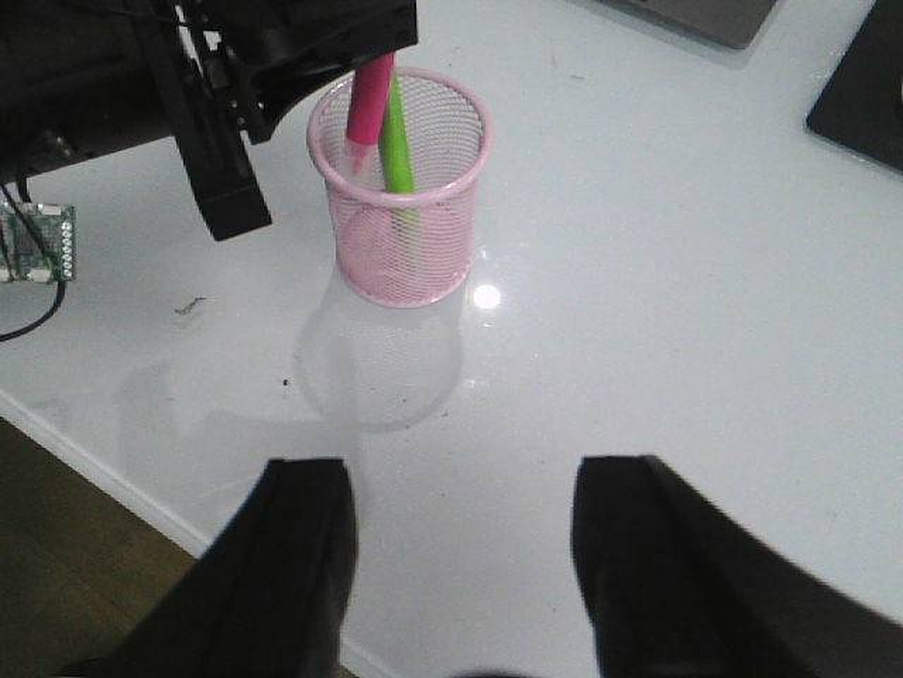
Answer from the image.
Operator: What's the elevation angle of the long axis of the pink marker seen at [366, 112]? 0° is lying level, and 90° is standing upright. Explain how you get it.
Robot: Ends: lower [352, 173]; upper [380, 48]
Axis, upper to lower (right, down, forward): x=-0.25, y=0.35, z=0.90
Up: x=0.03, y=-0.49, z=-0.87
Result: 75°
